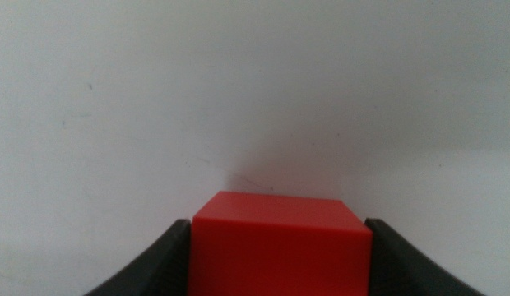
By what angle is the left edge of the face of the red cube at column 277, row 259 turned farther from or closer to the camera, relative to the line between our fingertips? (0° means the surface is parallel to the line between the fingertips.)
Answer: 2° farther from the camera
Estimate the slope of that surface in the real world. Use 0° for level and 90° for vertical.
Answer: 2°
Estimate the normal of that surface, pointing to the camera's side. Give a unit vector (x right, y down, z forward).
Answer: [-0.04, 0.04, -1.00]
